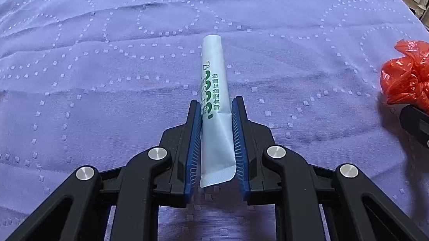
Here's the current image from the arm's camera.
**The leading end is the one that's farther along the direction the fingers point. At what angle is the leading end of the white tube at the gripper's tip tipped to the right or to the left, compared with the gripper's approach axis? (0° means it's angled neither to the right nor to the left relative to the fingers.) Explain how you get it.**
Ends: upper column 211, row 35; lower column 220, row 186
Axis, lower to upper (right, down, forward): x=-0.05, y=-0.90, z=0.44
Fingers: x=-0.01, y=-0.54, z=0.84
Result: 3° to the left

